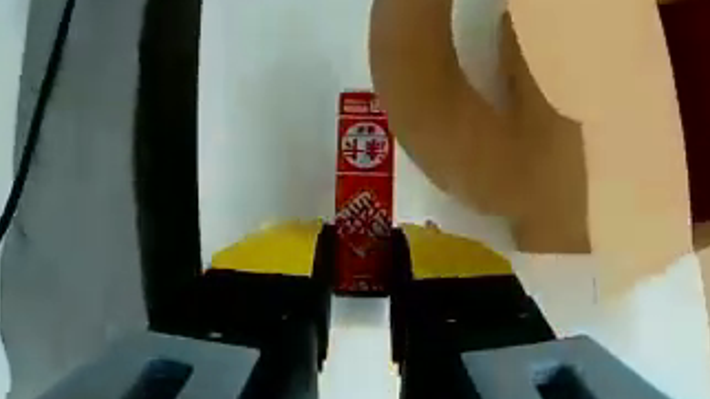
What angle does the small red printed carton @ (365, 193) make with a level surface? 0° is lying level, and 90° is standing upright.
1°
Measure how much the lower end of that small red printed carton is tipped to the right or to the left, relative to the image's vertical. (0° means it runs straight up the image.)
0°
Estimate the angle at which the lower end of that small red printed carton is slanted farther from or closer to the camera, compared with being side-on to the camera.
closer by 2°
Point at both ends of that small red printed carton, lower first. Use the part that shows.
(365, 294) and (365, 91)
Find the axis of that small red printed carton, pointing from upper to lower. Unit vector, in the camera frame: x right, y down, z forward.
(0.00, 1.00, -0.02)
